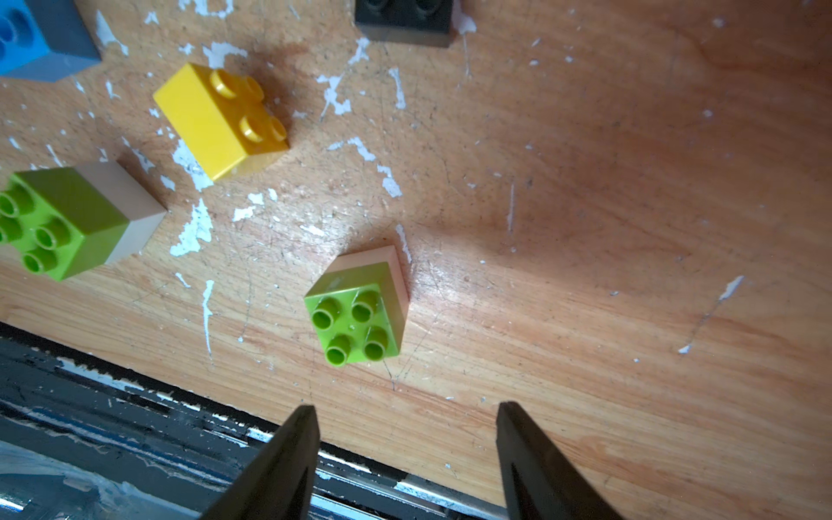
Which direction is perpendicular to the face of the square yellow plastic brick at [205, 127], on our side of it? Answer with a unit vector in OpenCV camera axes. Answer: x=-0.06, y=0.36, z=-0.93
